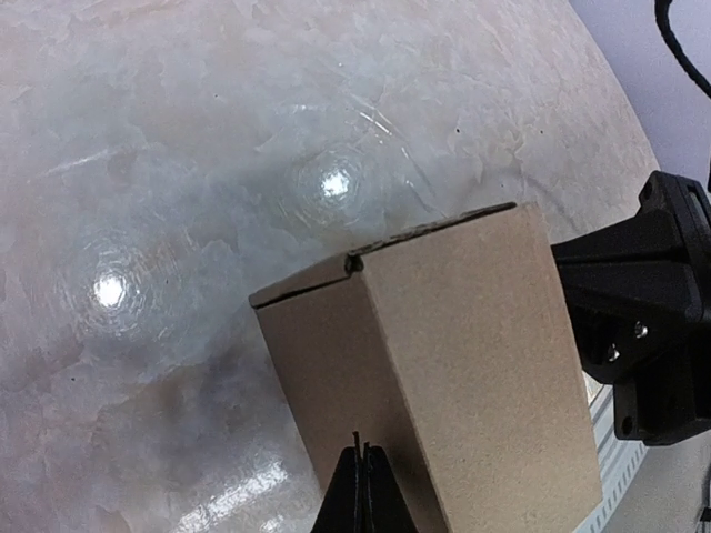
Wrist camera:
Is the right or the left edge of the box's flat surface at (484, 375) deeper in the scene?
The right edge.

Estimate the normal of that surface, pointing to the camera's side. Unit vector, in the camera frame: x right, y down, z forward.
[0.35, -0.13, -0.93]

